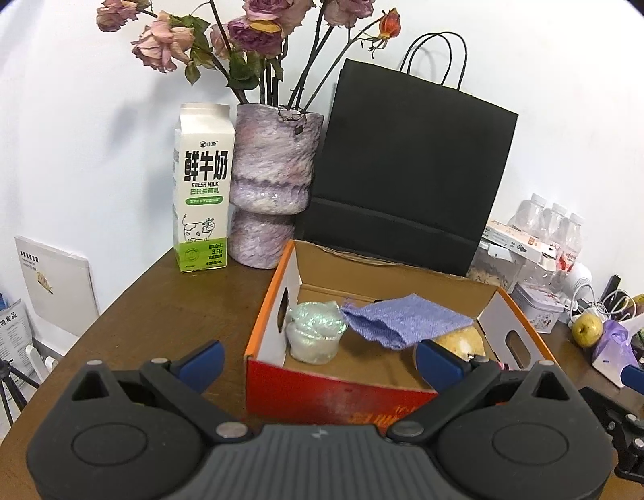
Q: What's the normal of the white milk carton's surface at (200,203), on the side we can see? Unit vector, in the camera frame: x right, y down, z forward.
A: (0.54, 0.43, -0.72)
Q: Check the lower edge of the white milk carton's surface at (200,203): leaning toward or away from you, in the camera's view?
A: Away from me
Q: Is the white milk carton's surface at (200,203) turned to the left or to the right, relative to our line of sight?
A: To the right
